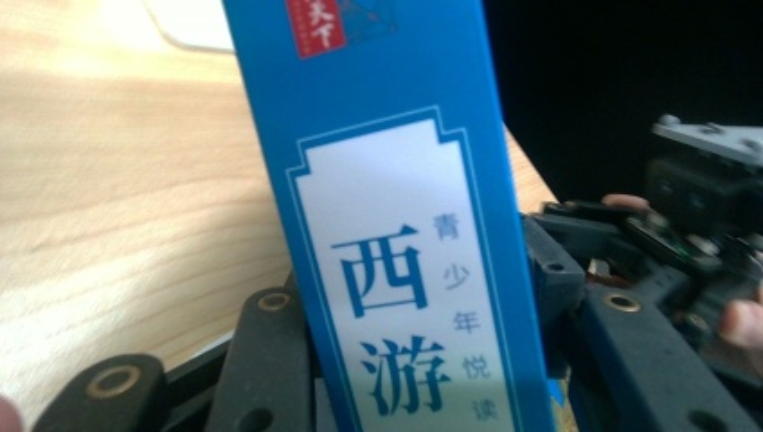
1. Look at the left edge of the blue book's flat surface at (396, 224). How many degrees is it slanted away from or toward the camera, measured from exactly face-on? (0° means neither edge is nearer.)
Away by 7 degrees.
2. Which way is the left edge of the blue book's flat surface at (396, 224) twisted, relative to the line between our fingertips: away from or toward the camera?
Away.
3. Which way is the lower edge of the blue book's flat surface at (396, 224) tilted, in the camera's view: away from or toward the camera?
Away.
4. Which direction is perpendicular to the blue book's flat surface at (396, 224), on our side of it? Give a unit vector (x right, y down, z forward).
x=-0.16, y=0.23, z=-0.96
